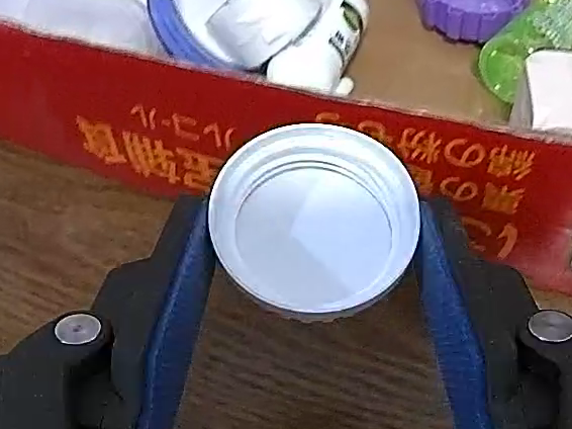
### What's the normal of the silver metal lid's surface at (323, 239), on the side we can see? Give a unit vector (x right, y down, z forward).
[-0.02, -0.45, -0.89]

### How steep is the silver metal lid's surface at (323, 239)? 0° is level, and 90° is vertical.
13°

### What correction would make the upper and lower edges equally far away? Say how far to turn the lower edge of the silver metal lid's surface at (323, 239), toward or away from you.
Turn it away from me by 24°

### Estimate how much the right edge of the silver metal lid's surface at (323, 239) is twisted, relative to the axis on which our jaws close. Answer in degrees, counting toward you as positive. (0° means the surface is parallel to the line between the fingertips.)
0

